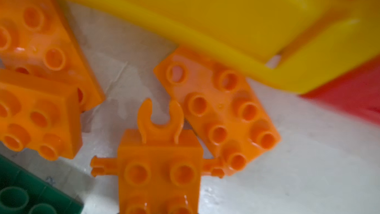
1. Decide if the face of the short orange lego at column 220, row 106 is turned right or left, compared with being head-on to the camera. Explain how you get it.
Normal (right, down, forward): x=0.21, y=0.14, z=-0.97
Result: Right
